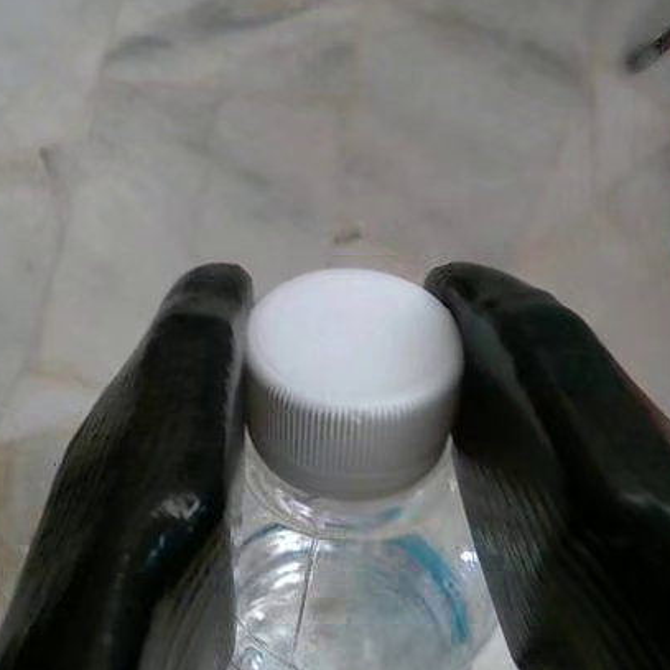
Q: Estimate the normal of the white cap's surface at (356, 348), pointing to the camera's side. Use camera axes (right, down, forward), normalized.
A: [0.07, -0.77, -0.64]
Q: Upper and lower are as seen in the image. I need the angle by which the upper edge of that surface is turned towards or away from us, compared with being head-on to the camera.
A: Away by 49 deg.
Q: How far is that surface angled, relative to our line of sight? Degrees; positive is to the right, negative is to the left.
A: 8
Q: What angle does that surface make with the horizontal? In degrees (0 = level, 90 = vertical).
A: 34 deg.
